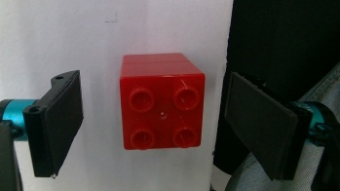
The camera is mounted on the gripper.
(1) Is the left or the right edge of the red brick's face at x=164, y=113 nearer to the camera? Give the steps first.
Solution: Normal (right, down, forward): x=0.16, y=0.33, z=-0.93
Result: Left.
